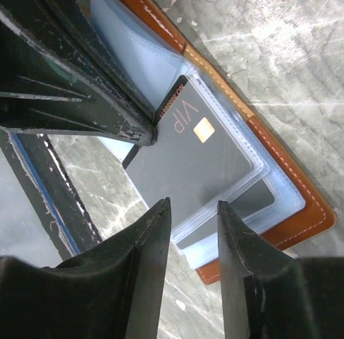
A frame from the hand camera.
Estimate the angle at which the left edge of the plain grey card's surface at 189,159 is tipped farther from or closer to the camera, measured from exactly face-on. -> Farther from the camera by 41 degrees
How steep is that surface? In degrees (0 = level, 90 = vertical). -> 3 degrees
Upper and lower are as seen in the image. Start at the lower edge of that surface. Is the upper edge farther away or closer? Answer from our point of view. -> Closer
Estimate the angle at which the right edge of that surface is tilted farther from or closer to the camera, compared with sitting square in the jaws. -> Closer to the camera by 35 degrees
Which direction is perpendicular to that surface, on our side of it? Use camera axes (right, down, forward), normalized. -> x=-0.66, y=0.33, z=-0.68
